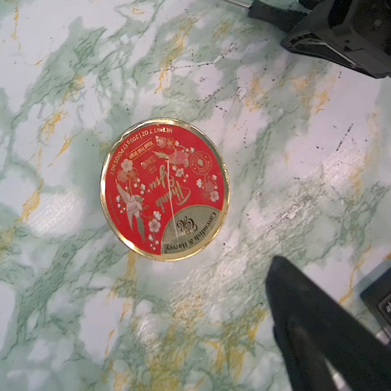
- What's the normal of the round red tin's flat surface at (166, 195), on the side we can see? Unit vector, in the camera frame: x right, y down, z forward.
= [0.22, 0.11, -0.97]
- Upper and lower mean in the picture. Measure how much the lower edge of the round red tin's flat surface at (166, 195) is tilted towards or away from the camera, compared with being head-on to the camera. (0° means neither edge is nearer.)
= Away by 7°
